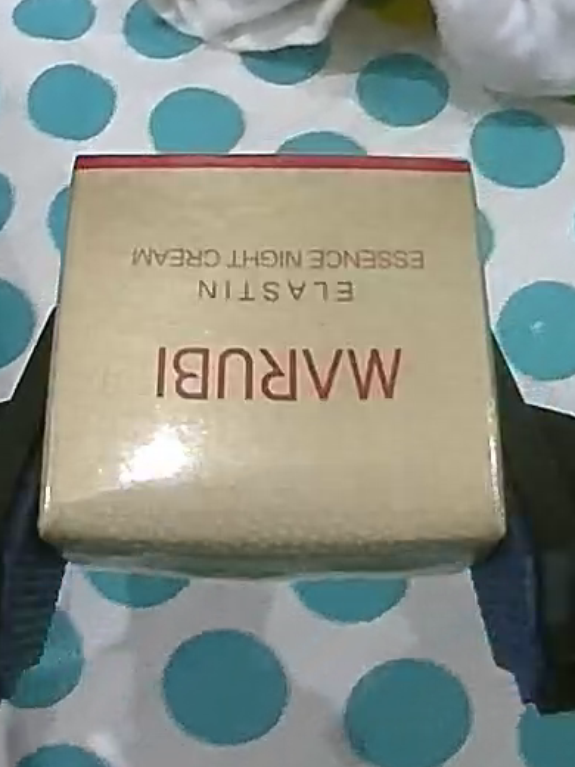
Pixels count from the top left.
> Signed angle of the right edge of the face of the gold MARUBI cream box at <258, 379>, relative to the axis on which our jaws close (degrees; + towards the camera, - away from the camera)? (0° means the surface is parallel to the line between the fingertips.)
1
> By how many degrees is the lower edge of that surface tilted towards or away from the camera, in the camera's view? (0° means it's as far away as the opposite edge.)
towards the camera by 11°
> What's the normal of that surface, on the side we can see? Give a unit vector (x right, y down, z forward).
(0.02, -0.20, -0.98)
